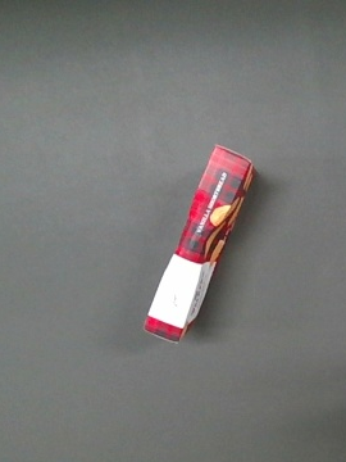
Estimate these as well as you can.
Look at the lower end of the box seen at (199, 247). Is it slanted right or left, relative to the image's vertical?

Left.

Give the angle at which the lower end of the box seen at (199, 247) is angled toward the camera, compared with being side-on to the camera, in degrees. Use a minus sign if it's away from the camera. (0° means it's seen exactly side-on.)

-1

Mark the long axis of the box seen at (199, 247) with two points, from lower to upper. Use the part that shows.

(164, 338) and (235, 153)

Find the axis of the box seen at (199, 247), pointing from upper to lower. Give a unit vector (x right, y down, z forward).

[-0.36, 0.93, 0.00]

